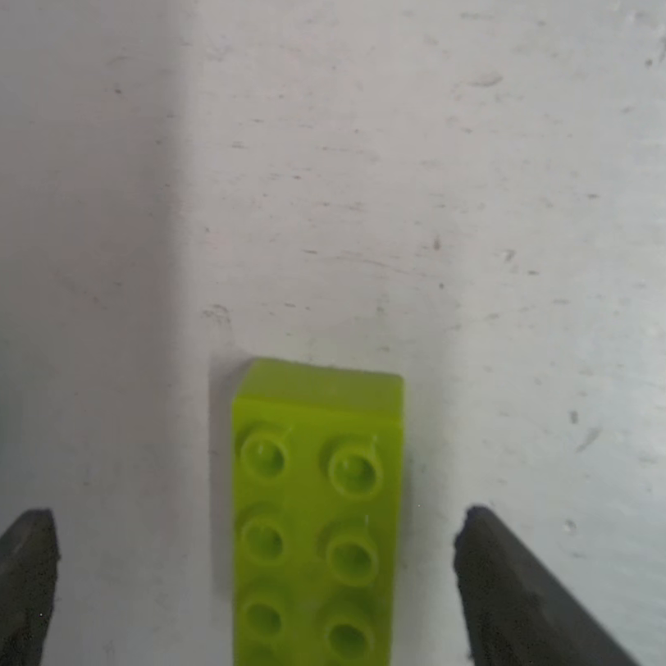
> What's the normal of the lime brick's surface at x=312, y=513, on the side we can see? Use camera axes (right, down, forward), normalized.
[-0.08, 0.37, -0.93]
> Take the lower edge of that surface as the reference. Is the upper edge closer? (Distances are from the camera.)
Yep
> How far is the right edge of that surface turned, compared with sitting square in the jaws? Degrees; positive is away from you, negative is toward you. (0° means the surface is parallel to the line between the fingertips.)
-15
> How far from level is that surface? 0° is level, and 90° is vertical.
1°
